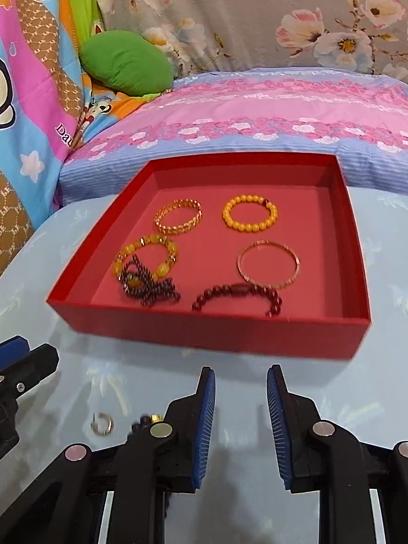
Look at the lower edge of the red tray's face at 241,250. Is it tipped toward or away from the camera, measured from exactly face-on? Toward
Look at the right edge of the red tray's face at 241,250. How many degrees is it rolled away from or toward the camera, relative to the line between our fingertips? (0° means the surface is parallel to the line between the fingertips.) 6° toward
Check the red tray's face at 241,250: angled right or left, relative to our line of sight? Left
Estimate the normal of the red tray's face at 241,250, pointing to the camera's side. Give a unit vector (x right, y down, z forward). (-0.20, -0.68, -0.70)
